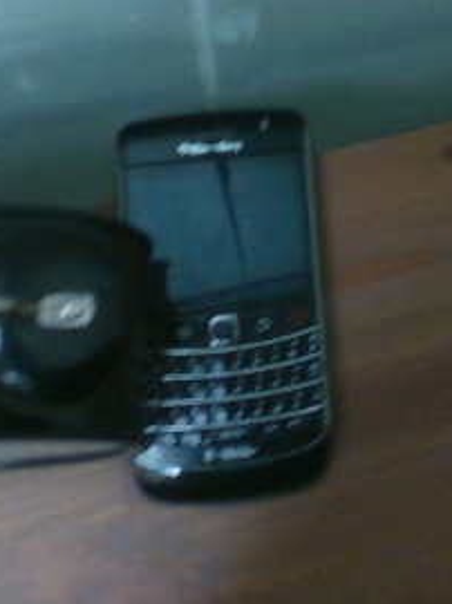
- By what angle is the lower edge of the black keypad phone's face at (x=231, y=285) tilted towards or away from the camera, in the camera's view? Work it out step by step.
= Normal (right, down, forward): x=0.02, y=-0.03, z=-1.00
Result: towards the camera by 3 degrees
